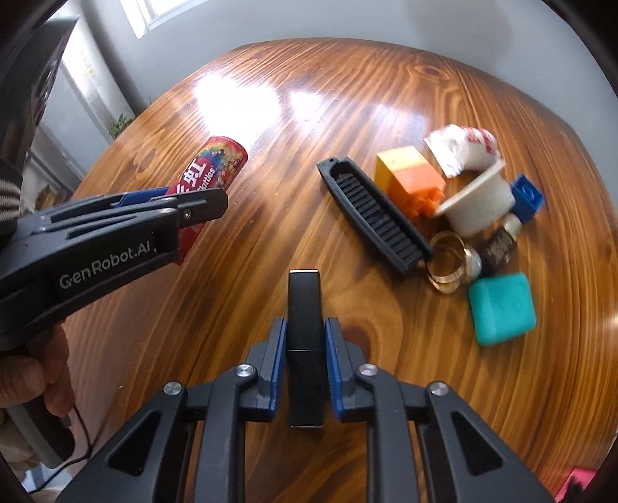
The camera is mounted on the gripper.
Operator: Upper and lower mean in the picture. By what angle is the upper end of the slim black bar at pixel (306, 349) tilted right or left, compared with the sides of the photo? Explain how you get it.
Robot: Ends: upper (305, 269); lower (307, 428)
Result: 1° left
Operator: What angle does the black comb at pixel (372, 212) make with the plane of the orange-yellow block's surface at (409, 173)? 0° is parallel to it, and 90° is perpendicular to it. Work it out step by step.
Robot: Ends: upper (323, 159); lower (417, 268)
Axis, lower to upper (right, down, forward): x=-0.46, y=-0.75, z=0.49
Other normal: x=-0.13, y=-0.42, z=-0.90
Result: 4°
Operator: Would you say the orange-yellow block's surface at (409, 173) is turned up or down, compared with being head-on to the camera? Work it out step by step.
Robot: Normal (right, down, forward): x=-0.13, y=-0.42, z=-0.90
Result: Up
